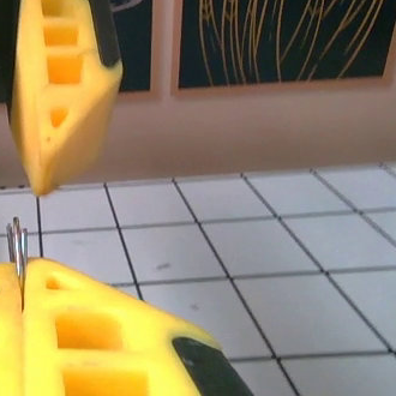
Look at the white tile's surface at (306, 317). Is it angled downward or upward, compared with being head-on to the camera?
up

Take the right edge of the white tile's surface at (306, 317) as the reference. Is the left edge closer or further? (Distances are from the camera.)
closer

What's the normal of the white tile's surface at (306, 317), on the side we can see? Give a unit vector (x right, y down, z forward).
(0.09, -0.84, -0.53)

